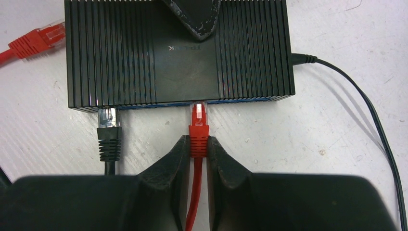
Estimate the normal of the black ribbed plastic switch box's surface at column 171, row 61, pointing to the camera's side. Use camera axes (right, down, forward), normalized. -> x=0.11, y=-0.05, z=-0.99
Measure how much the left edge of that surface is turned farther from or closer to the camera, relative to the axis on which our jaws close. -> 6° closer to the camera
